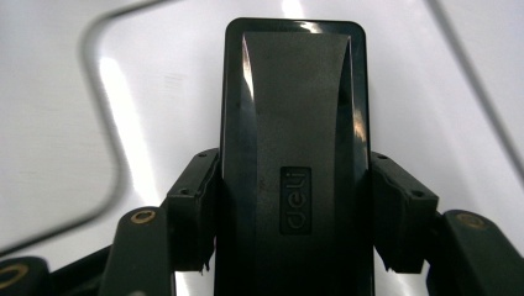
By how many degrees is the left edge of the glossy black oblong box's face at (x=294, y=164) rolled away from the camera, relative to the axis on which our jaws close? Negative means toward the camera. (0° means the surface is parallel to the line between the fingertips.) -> 1
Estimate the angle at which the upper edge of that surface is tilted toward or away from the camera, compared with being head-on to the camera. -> 4 degrees away from the camera
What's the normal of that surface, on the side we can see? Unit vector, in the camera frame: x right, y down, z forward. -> [0.00, -0.14, -0.99]
